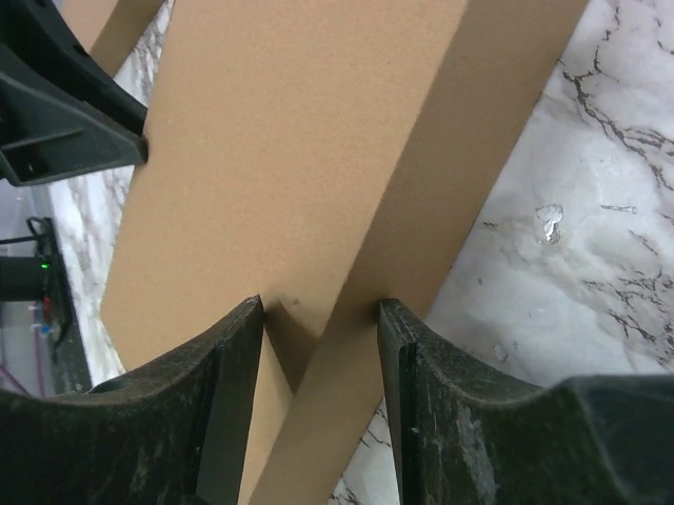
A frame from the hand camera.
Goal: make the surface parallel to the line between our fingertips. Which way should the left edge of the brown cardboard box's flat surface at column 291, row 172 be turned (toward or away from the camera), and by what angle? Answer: turn it 43° toward the camera
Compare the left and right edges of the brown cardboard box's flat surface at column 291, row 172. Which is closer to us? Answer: right
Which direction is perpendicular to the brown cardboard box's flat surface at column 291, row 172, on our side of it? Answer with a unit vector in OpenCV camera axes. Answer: (-0.68, -0.05, -0.74)
